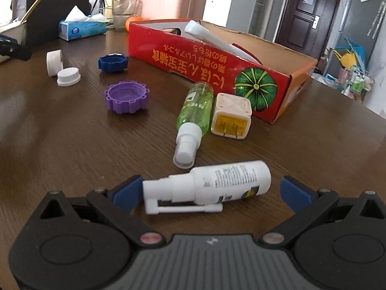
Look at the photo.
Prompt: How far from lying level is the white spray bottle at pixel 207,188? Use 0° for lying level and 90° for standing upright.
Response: 9°

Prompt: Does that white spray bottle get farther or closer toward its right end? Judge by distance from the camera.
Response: farther

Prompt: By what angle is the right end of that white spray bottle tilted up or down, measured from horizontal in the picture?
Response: up by 13°

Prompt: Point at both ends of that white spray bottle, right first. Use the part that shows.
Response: 270,171 and 143,201

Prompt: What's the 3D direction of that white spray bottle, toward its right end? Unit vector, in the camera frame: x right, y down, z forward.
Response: [0.97, -0.18, 0.16]

